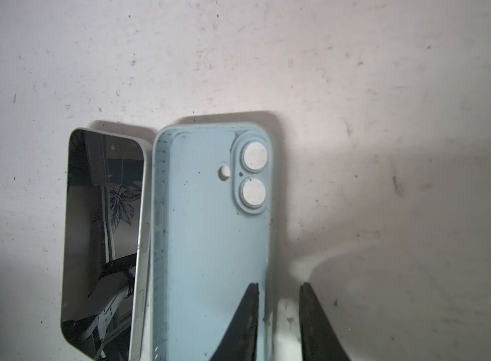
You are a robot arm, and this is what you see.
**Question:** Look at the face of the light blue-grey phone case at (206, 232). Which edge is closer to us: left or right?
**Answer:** The right edge.

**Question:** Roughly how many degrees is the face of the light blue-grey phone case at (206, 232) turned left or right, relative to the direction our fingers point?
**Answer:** Left by 19°.

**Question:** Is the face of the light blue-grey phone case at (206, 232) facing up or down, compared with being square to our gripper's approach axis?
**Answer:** Up.

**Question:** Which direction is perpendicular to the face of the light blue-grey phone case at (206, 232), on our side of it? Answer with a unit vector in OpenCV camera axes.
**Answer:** x=-0.43, y=0.04, z=-0.90

